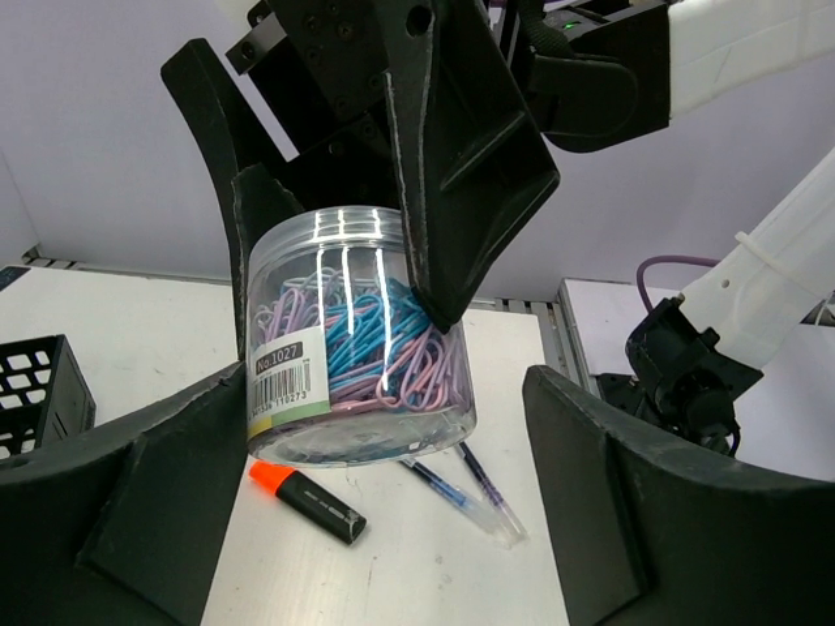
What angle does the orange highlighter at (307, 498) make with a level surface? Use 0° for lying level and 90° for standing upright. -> 2°.
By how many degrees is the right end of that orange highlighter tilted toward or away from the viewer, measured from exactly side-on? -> Toward the viewer by 22°.
